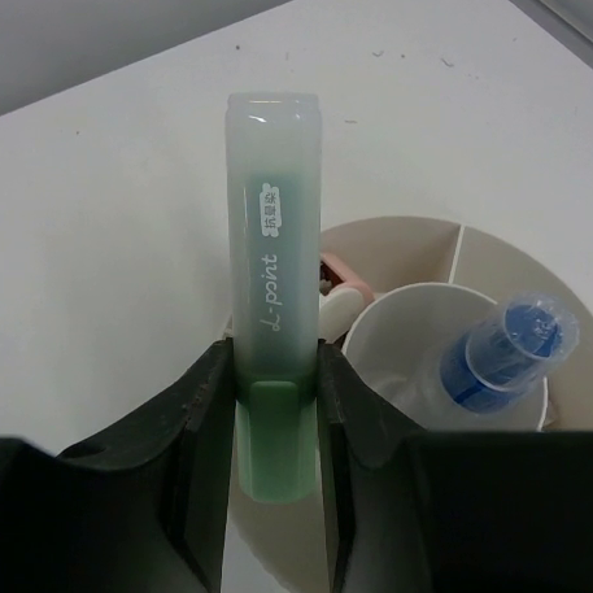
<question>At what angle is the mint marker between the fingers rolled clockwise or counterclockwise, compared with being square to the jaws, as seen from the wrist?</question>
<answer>2° CW</answer>
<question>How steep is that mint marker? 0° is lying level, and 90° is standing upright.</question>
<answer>44°</answer>
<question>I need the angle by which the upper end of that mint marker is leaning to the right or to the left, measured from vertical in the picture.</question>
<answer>1° right</answer>
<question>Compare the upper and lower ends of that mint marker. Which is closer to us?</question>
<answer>Upper</answer>
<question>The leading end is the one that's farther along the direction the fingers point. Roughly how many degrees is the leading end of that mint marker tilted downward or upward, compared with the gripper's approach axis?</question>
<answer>58° up</answer>
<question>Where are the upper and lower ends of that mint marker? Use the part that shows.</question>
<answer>(x=279, y=93) and (x=273, y=502)</answer>
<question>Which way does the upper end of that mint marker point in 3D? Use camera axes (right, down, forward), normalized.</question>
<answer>[0.03, -0.95, -0.31]</answer>
